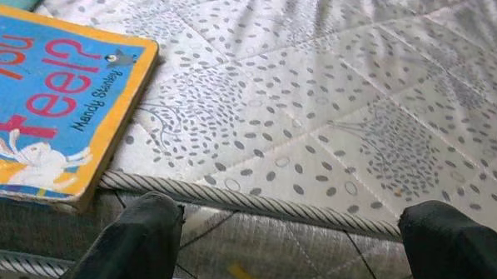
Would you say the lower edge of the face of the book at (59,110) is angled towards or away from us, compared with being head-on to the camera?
Towards.
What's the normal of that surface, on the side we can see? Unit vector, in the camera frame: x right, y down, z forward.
(0.16, -0.72, -0.68)
